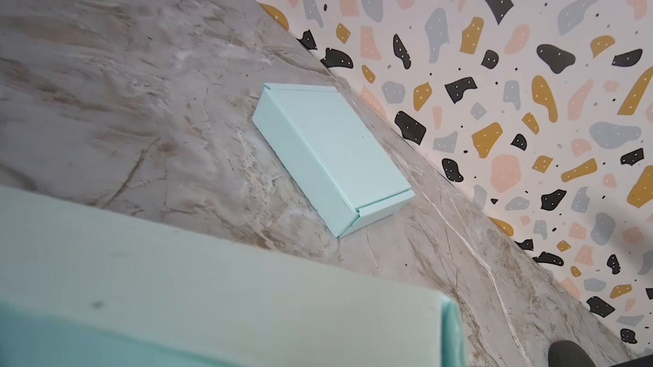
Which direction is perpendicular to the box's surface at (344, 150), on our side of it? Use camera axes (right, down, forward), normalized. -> x=0.40, y=-0.64, z=-0.65
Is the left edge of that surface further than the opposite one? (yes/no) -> no
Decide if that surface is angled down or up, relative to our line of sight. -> up
